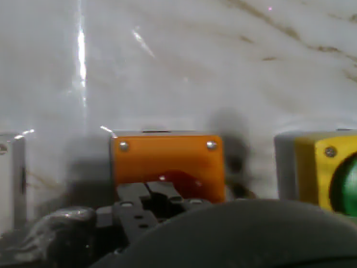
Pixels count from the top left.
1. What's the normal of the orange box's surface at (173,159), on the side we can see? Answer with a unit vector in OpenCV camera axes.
[0.21, -0.01, -0.98]
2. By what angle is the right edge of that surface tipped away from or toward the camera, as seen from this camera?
11 degrees away from the camera
